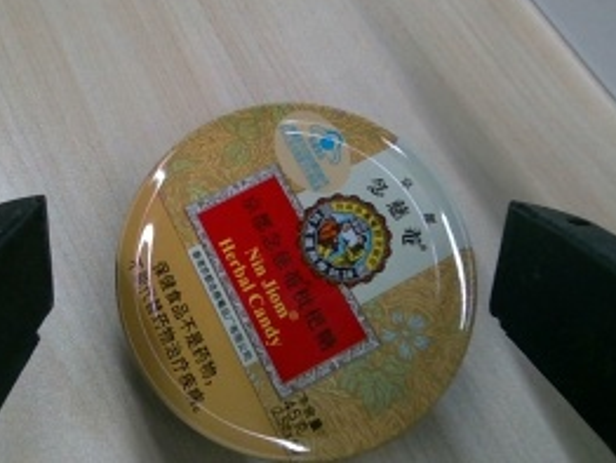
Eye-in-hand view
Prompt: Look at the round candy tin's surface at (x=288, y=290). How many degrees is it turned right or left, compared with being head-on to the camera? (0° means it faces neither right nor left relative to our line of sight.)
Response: Right by 5 deg.

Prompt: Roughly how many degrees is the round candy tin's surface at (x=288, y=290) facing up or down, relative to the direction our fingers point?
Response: Up by 36 deg.

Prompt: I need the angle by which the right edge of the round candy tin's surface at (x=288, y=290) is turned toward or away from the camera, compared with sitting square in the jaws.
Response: Toward the camera by 3 deg.

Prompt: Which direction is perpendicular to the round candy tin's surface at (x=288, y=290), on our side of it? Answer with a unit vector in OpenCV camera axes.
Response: x=0.13, y=-0.21, z=-0.97

